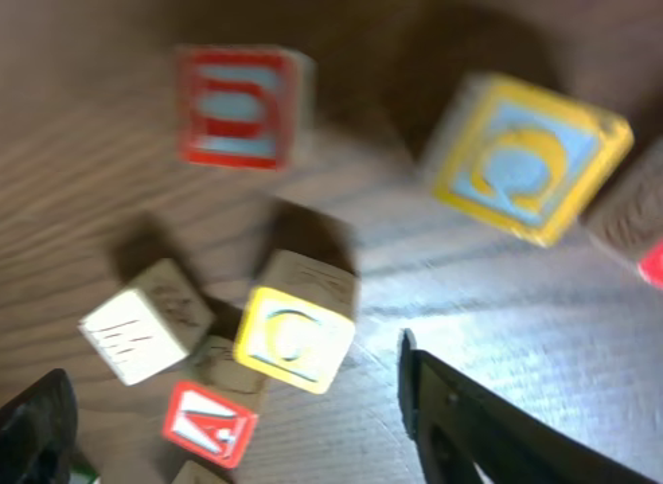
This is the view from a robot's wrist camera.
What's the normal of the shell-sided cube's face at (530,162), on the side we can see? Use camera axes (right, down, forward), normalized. x=-0.14, y=0.29, z=-0.95
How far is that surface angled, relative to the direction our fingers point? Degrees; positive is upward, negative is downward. 6
